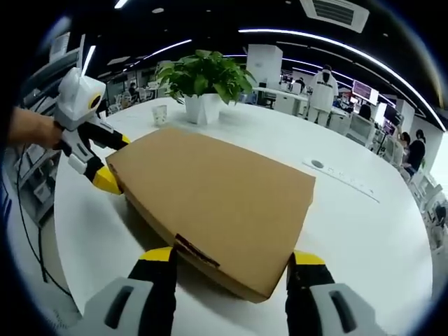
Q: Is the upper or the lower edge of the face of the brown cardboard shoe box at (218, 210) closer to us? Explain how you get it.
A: Normal (right, down, forward): x=0.01, y=-0.81, z=-0.58
Result: lower
